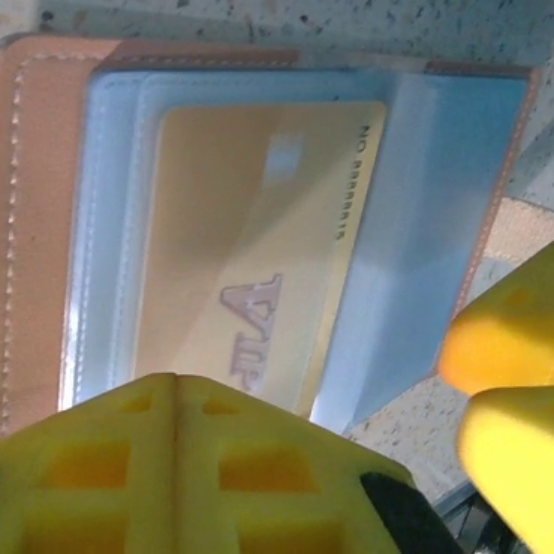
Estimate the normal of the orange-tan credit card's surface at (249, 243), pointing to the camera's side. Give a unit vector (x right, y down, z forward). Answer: x=0.70, y=0.41, z=-0.58
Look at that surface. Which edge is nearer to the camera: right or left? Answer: left
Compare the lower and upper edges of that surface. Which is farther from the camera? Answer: lower
